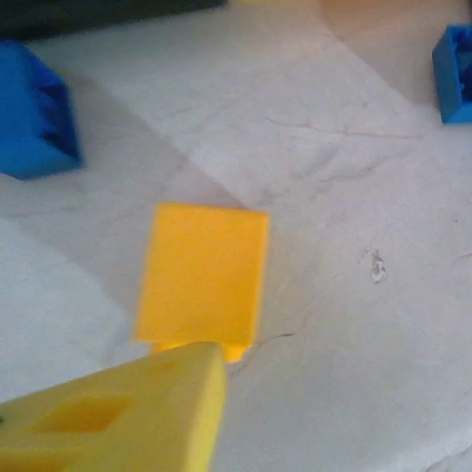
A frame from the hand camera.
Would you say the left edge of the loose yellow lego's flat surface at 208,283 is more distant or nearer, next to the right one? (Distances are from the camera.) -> More distant.
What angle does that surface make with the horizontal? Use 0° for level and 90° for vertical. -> 11°.
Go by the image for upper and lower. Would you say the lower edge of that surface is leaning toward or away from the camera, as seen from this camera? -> Toward the camera.
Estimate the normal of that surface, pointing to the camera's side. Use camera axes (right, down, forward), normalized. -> (-0.15, -0.28, -0.95)
